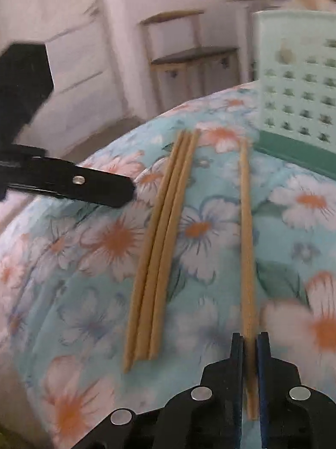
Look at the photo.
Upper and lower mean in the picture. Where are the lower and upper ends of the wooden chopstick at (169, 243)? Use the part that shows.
(154, 358) and (197, 129)
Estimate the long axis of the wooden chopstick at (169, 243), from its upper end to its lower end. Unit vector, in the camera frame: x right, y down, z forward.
(-0.15, 0.73, -0.67)
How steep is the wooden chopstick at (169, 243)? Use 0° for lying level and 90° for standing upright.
1°
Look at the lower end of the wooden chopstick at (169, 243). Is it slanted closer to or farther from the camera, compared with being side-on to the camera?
Closer
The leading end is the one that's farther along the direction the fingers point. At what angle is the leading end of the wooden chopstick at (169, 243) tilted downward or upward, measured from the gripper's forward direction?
Up by 43°
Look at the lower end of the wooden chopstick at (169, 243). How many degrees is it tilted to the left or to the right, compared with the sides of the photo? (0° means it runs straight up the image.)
Left by 11°
